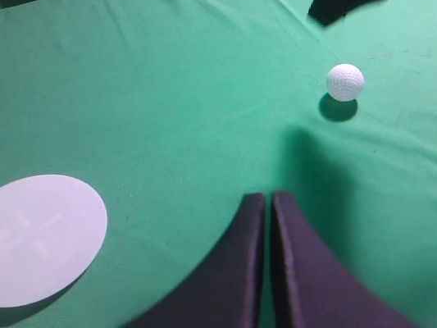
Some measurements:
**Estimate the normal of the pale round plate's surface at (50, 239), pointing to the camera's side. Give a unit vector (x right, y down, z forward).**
[-0.02, -0.60, -0.80]

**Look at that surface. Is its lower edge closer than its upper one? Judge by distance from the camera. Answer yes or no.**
Yes

